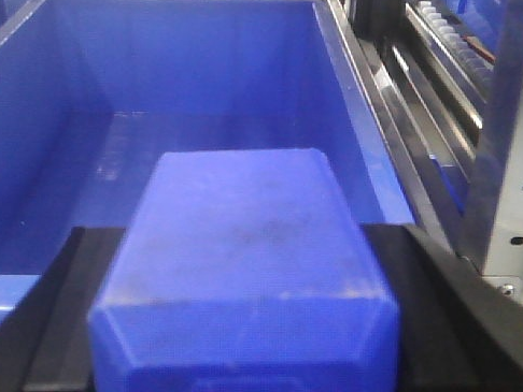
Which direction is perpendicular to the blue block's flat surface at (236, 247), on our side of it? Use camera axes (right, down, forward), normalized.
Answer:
[-0.01, -0.89, -0.46]
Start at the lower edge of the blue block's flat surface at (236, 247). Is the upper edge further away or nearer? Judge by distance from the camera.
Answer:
Further away
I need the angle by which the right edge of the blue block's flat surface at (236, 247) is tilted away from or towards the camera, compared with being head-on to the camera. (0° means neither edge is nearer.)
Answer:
Towards the camera by 3°
